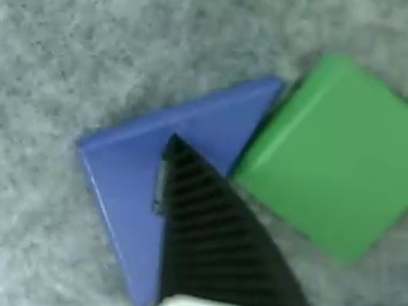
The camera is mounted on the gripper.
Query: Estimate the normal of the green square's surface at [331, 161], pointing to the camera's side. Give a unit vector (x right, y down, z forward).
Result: x=0.23, y=0.33, z=-0.92
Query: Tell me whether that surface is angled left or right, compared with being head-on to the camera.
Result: Right
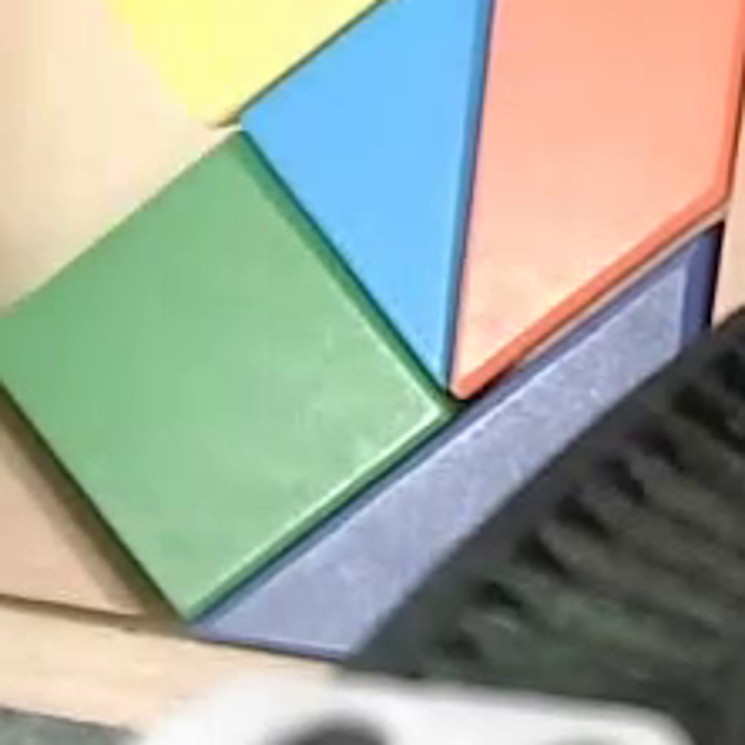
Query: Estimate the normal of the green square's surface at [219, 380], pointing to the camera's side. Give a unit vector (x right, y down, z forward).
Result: x=-0.47, y=0.25, z=-0.85
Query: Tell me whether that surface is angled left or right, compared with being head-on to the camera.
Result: Left
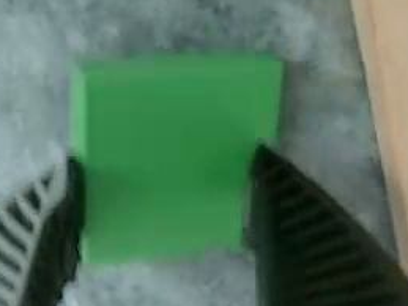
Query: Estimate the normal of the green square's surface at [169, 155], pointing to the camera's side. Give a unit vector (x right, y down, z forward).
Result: x=0.22, y=0.44, z=-0.87
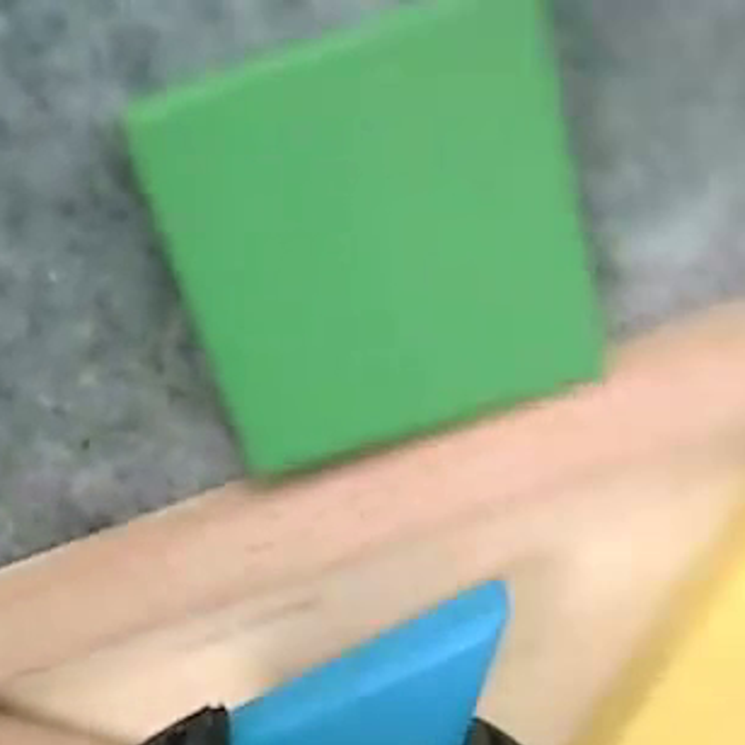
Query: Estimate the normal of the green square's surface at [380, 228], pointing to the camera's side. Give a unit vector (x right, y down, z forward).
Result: x=0.02, y=0.31, z=-0.95
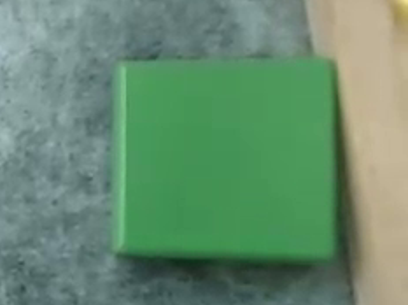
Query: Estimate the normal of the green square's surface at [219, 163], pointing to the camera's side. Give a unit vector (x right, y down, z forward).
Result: x=0.22, y=-0.19, z=-0.96
